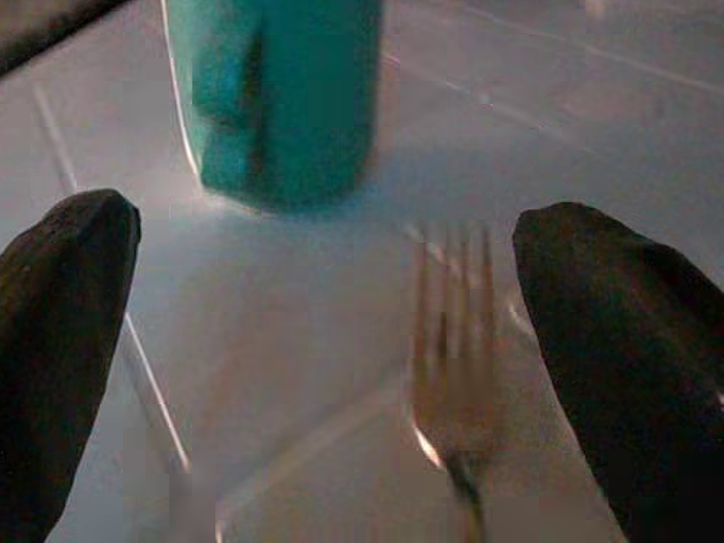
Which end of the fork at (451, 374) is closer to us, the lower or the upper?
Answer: lower
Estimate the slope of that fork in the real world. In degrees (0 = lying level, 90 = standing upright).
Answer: 1 degree
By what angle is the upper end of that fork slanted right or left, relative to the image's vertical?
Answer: 6 degrees left
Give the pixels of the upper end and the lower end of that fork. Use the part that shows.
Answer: (435, 229) and (470, 542)
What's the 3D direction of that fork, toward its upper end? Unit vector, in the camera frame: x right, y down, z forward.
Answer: x=0.05, y=-0.63, z=0.77
